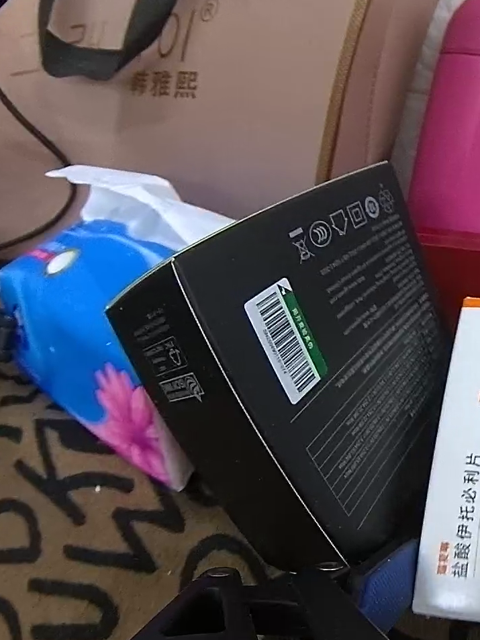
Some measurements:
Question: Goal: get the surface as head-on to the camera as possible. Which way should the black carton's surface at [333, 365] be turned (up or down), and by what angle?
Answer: turn it down by 13 degrees

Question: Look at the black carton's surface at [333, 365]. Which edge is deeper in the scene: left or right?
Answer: right

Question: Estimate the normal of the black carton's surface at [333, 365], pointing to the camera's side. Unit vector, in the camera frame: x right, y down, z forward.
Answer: [0.57, -0.22, -0.79]

